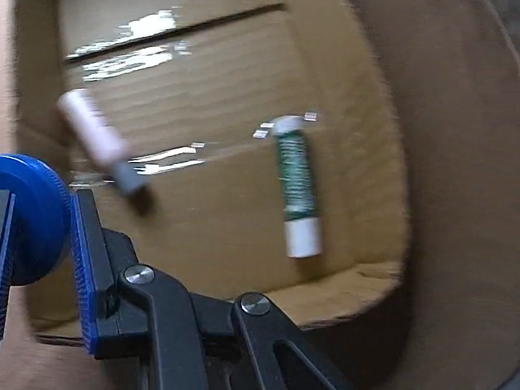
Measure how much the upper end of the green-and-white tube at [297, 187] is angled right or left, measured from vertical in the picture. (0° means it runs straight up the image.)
Left by 7°
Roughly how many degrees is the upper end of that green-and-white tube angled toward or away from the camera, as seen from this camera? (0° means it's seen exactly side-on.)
Away from the camera by 4°
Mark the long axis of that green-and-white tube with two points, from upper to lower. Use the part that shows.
[285, 115] and [303, 259]
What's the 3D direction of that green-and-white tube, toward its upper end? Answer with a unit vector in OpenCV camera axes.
x=-0.15, y=-0.99, z=0.06
